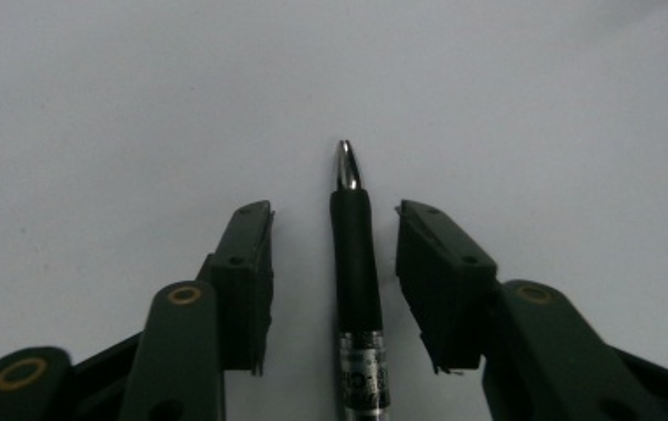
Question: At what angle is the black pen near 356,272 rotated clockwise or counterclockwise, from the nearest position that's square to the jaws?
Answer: 4 deg counterclockwise

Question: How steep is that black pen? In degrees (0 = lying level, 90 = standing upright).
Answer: 3 deg

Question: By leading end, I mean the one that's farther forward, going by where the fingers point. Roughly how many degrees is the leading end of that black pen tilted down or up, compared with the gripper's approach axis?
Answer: 55 deg up

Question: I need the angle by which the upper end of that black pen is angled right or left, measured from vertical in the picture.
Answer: 5 deg left

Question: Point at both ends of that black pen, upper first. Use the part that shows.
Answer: 344,140 and 369,420

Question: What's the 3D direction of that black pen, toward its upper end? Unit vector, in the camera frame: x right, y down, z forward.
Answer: (-0.07, -0.96, 0.27)

